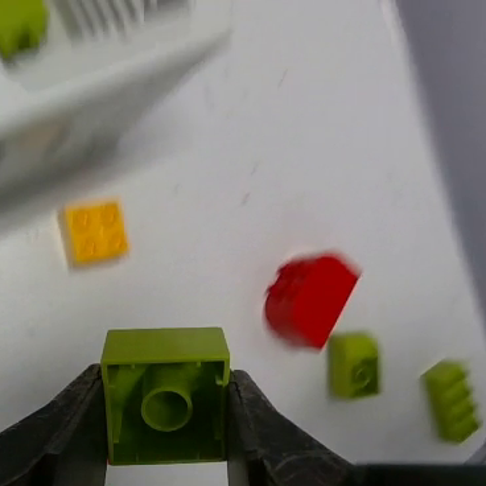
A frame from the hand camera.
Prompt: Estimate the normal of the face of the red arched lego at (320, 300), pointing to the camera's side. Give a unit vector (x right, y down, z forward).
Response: [0.51, -0.12, -0.85]

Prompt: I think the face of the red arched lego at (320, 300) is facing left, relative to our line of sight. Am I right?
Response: no

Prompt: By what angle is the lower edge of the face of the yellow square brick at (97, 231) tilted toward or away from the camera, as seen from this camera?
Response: toward the camera by 7°

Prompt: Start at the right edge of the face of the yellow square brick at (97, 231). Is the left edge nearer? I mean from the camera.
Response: yes

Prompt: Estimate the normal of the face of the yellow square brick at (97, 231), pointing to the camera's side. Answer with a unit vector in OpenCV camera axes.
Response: [0.52, -0.08, -0.85]

